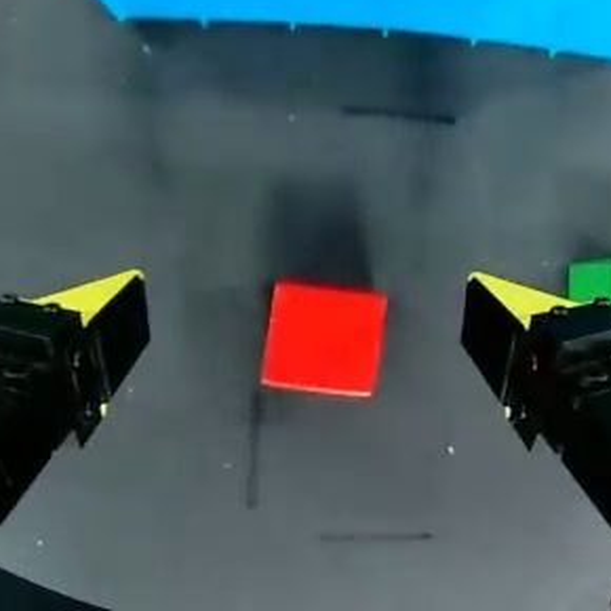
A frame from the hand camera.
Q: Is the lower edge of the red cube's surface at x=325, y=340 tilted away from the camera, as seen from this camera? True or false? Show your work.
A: Normal (right, down, forward): x=-0.03, y=0.09, z=-1.00
Result: true
